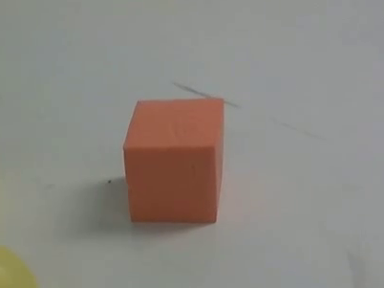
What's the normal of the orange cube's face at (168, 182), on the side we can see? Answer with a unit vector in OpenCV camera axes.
(-0.09, 0.55, -0.83)
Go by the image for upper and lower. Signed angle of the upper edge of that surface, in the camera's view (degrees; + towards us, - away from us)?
36
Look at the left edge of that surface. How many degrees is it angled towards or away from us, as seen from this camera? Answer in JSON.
{"direction": "away", "degrees": 8}
